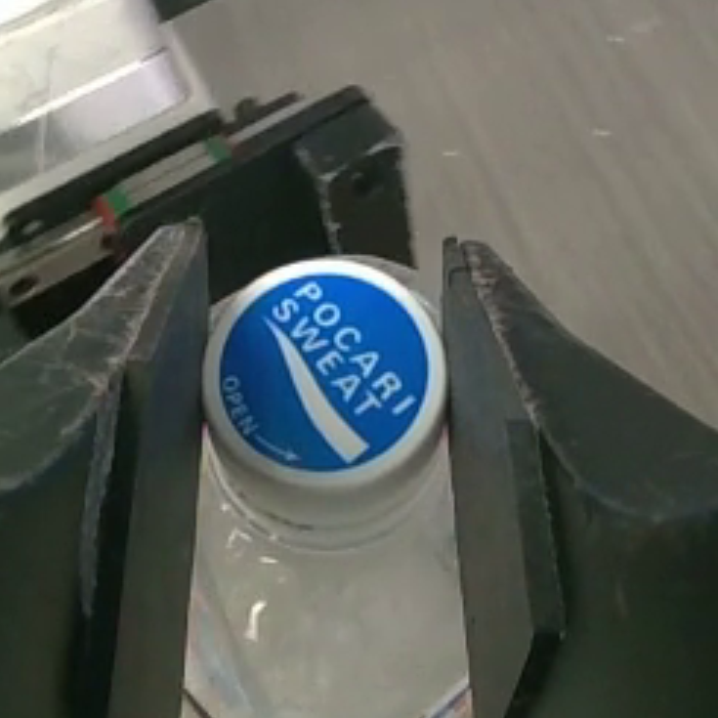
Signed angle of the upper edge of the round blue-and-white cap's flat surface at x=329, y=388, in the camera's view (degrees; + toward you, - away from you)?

-7

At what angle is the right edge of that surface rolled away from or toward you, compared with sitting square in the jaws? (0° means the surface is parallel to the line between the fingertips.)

0 degrees

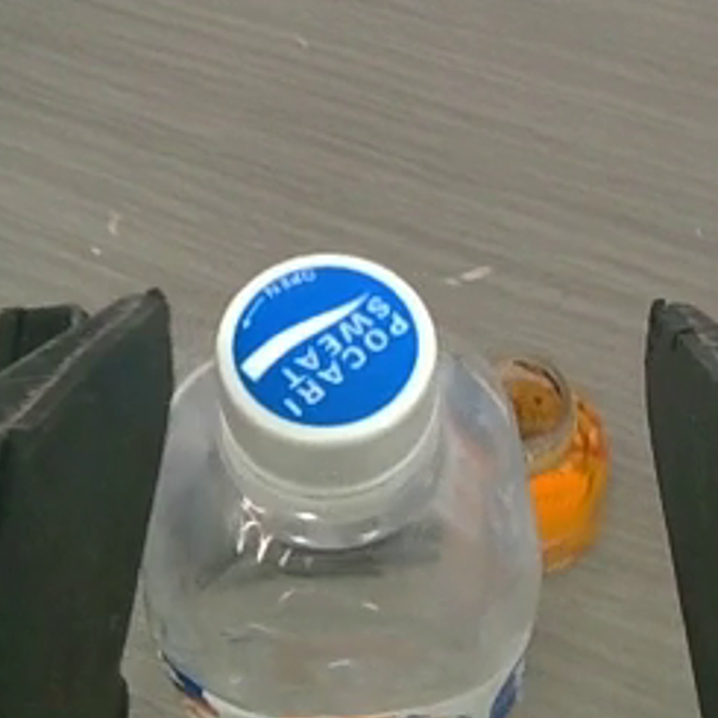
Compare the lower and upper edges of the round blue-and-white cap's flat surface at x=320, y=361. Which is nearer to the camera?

The lower edge

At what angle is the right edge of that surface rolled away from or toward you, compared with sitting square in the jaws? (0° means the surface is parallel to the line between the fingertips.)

Away from me by 4 degrees

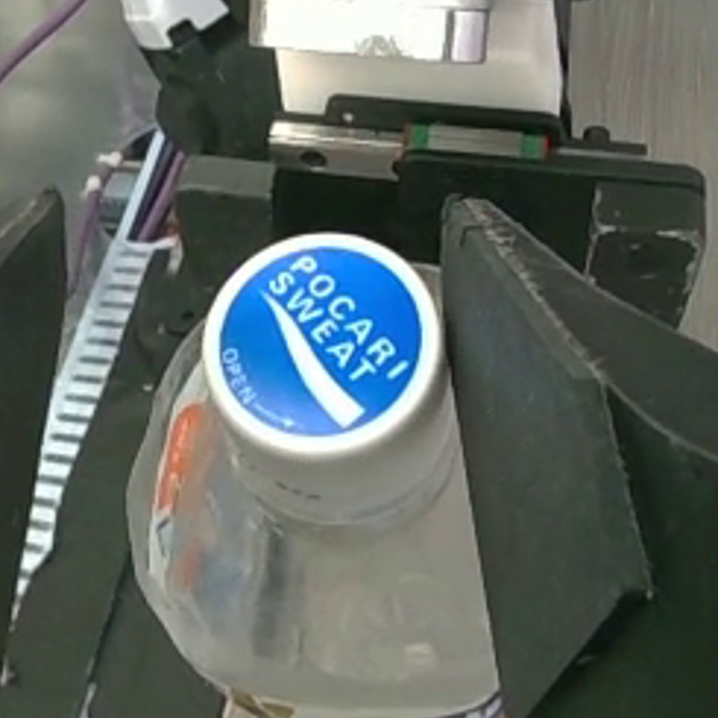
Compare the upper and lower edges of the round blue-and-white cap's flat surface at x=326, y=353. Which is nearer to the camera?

The lower edge

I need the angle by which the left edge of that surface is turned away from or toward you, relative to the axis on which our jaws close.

Away from me by 11 degrees

